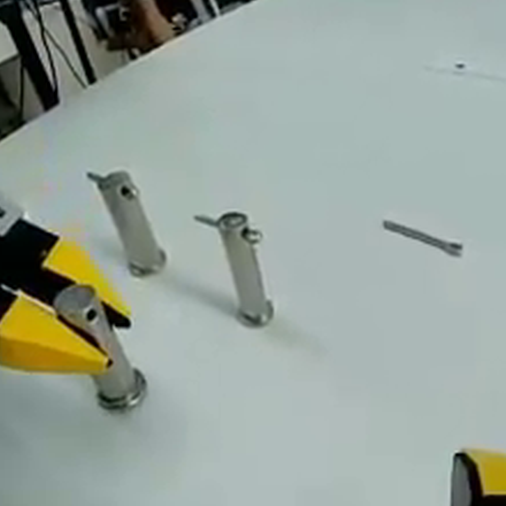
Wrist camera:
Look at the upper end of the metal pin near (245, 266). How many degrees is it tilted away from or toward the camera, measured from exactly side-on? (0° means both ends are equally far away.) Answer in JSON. {"direction": "toward", "degrees": 42}
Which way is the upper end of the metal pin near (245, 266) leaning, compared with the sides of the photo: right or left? left
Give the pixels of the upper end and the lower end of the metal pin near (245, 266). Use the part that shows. (231, 208) and (258, 325)
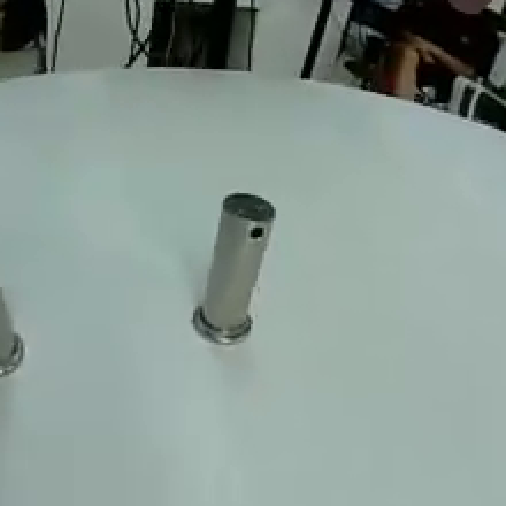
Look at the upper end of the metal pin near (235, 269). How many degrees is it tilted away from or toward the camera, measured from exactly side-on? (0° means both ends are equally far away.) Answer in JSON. {"direction": "toward", "degrees": 40}
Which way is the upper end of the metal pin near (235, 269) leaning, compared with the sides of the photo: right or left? right
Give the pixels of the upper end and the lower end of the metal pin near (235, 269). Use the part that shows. (255, 196) and (215, 342)
